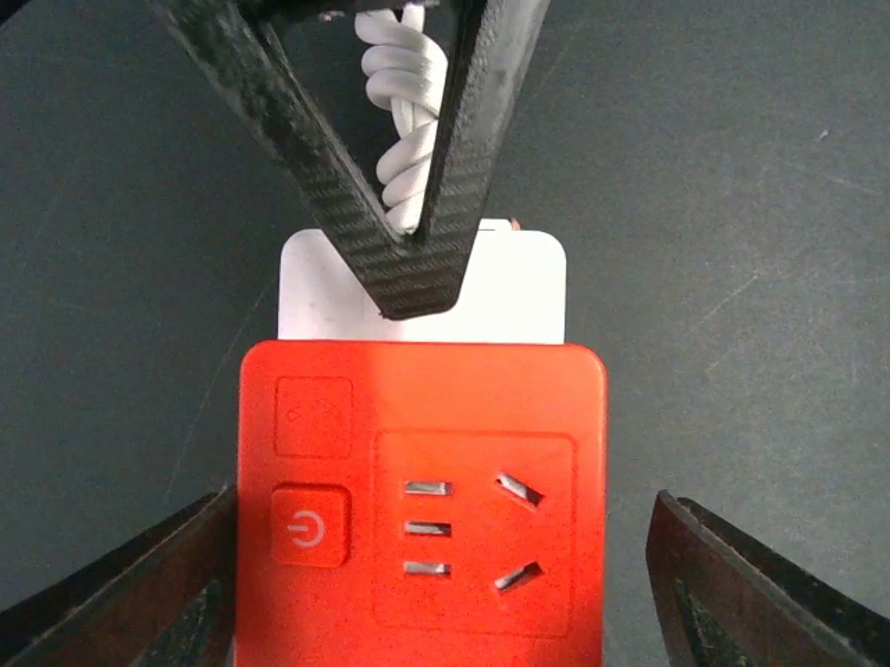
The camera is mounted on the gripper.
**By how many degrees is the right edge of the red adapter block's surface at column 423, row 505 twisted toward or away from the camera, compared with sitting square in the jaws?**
toward by 5°

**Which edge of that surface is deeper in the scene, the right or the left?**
left

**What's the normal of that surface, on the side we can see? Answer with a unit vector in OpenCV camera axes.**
(-0.10, -0.04, -0.99)

